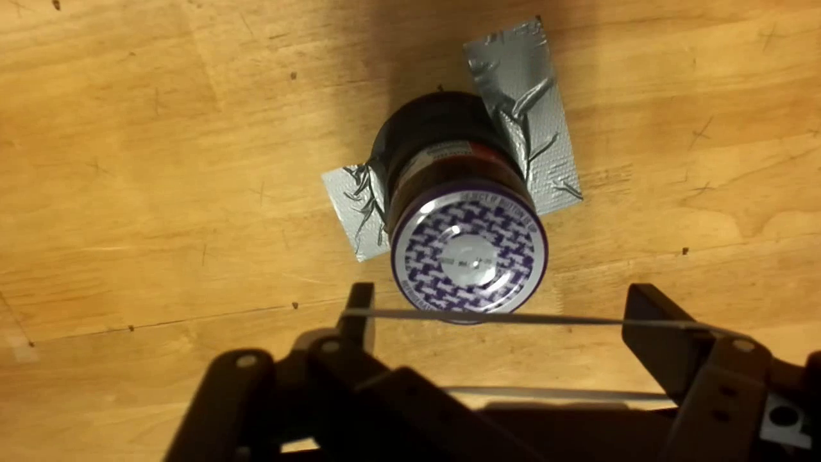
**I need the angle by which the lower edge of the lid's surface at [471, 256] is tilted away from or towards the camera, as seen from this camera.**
Away from the camera by 28°.

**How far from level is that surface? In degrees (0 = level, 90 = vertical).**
1°.

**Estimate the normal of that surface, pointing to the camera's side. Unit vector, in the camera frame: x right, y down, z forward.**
(0.00, 0.42, -0.91)

